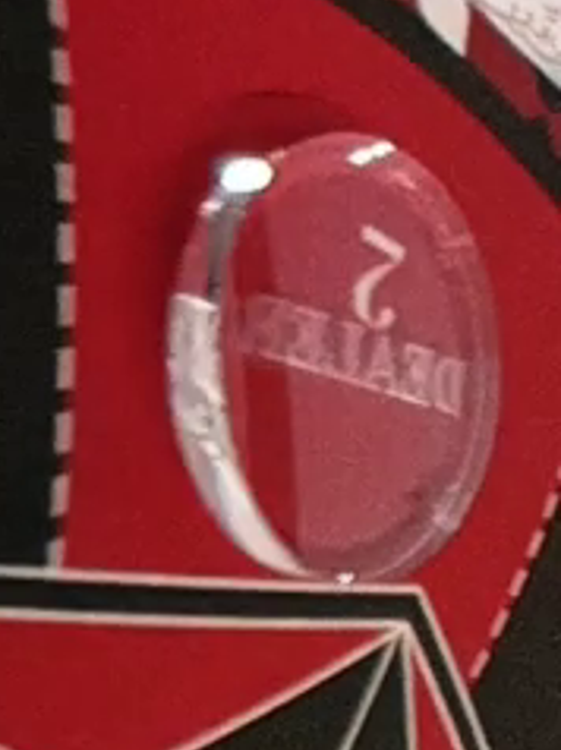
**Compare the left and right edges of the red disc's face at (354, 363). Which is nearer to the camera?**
the left edge

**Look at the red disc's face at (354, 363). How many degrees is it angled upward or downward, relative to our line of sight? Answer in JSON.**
{"direction": "up", "degrees": 3}

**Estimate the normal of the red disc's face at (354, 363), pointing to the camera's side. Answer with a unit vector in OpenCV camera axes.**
[0.66, -0.03, -0.75]

